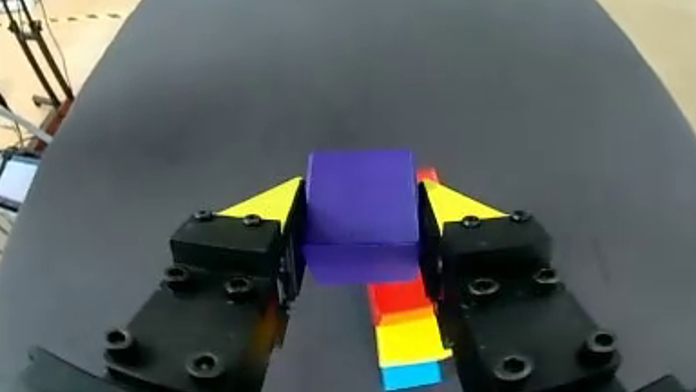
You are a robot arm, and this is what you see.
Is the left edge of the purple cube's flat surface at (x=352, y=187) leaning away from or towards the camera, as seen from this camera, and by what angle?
4° away from the camera
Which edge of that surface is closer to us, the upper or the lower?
the lower edge
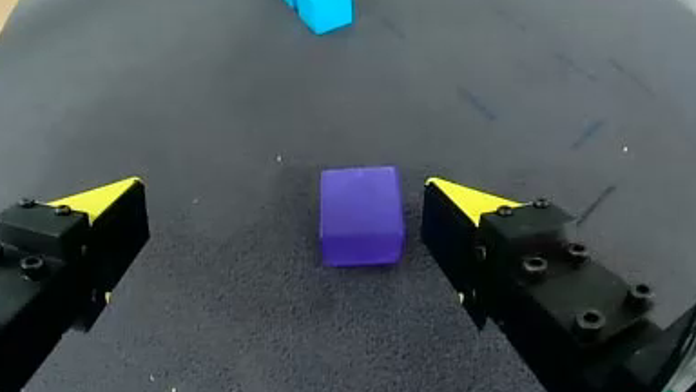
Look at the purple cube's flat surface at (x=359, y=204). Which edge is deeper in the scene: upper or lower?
the upper edge
